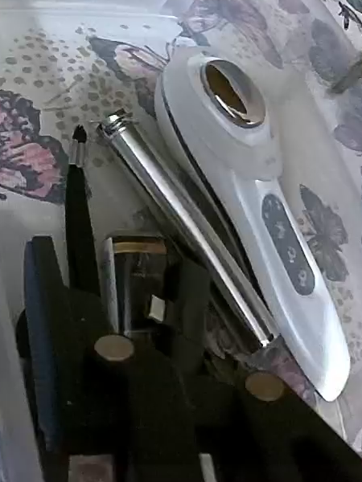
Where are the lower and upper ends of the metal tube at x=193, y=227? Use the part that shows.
x=273, y=341 and x=107, y=116
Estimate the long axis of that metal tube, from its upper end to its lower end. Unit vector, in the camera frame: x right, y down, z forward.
[0.60, 0.80, 0.05]
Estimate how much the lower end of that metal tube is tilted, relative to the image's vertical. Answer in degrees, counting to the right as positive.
36
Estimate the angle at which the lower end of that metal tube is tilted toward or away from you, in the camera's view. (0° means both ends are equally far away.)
away by 3°
